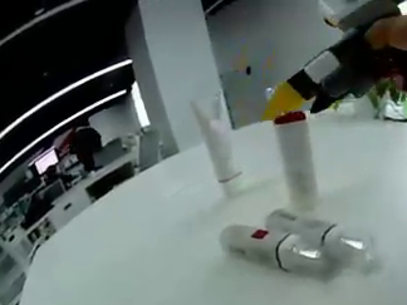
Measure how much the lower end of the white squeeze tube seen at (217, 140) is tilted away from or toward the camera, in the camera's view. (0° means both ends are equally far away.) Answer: 7° away from the camera.
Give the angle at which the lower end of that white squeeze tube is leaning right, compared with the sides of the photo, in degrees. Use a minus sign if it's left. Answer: 16
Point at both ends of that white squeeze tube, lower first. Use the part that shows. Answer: (229, 182) and (206, 97)
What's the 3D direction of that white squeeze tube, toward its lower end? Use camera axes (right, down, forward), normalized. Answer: [0.31, 0.94, 0.14]
